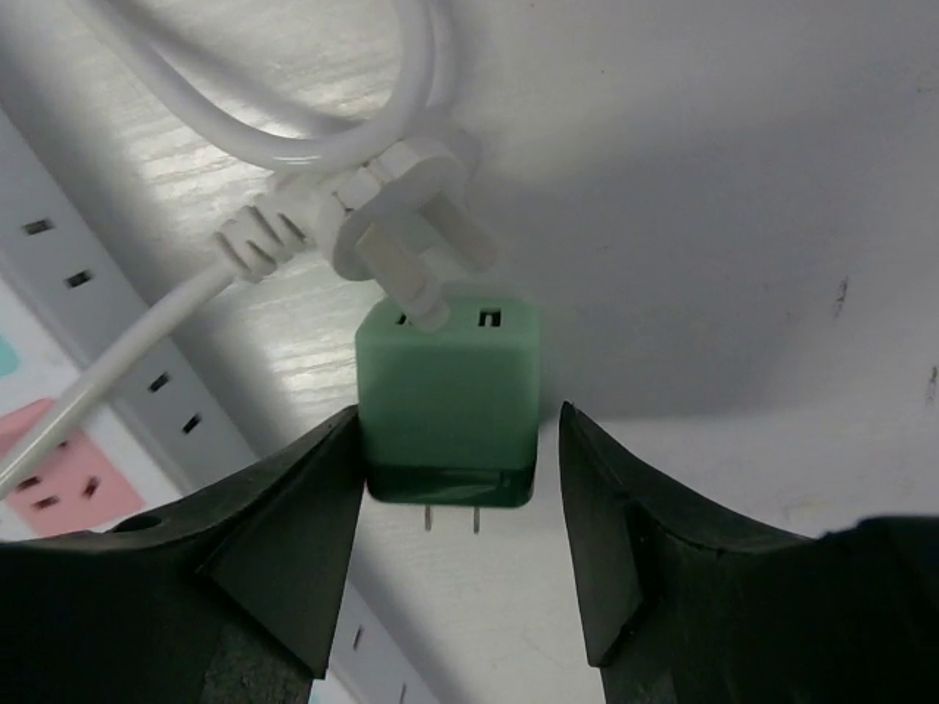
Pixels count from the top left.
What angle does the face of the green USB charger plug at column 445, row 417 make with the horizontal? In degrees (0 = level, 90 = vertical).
6°

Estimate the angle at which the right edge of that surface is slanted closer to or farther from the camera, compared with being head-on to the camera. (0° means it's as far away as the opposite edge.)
10° closer

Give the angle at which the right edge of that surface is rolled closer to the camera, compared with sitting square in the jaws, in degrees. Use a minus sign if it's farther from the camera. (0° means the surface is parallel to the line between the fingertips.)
5

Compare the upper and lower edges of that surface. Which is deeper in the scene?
lower

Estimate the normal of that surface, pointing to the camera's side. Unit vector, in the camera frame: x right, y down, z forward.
[-0.12, 0.34, -0.93]

